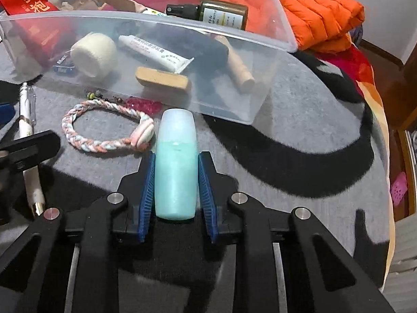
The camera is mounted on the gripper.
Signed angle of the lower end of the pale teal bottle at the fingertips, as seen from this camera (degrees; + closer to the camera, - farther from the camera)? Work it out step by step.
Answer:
Ends: lower (178, 221); upper (176, 108)
Axis, upper to lower (right, down, forward): x=0.09, y=0.92, z=-0.39
Result: 23
